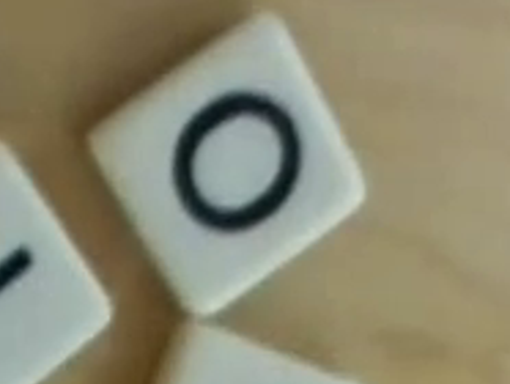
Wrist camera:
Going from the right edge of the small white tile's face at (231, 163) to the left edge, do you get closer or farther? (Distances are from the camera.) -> closer
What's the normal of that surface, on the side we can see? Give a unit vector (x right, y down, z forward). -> x=0.41, y=-0.01, z=-0.91
